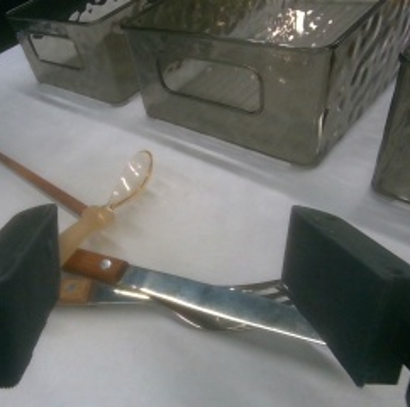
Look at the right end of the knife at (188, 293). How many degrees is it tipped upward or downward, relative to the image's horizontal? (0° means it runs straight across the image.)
16° down
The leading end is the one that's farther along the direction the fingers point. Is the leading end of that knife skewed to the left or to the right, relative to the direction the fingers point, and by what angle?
64° left
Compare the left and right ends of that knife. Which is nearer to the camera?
right
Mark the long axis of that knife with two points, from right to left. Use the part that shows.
(326, 332) and (66, 258)
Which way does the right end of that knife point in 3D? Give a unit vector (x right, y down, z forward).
[0.96, 0.17, -0.24]
